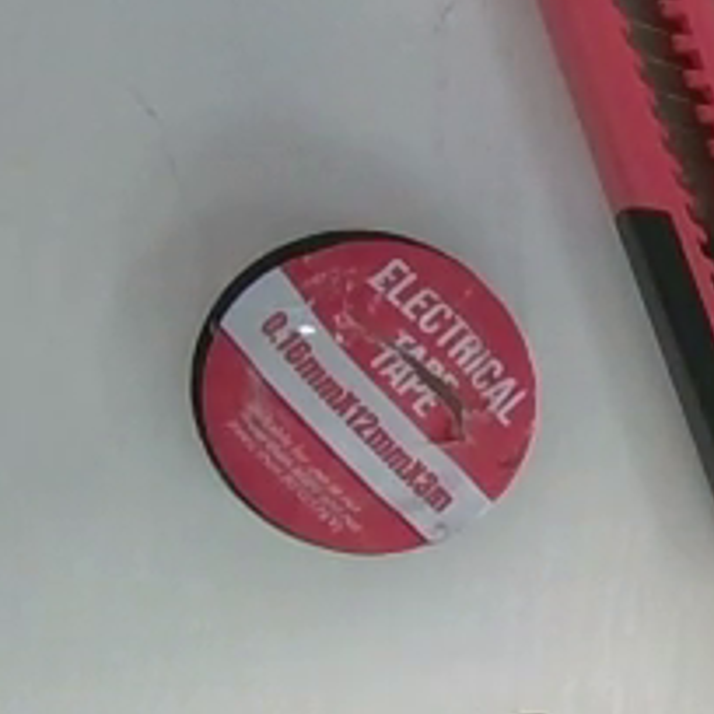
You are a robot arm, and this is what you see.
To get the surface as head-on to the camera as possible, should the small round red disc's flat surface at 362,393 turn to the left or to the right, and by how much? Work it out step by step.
Normal (right, down, forward): [0.08, -0.03, -1.00]
Result: Turn it 5° left.

